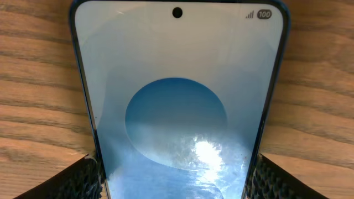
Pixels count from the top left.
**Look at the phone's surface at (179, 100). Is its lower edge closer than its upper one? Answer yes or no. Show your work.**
Normal (right, down, forward): [-0.04, 0.43, -0.90]
Result: no

